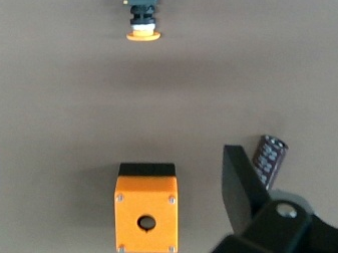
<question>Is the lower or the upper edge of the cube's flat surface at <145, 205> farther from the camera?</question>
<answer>lower</answer>
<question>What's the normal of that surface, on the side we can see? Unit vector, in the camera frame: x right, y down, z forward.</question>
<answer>(0.03, 0.42, -0.90)</answer>
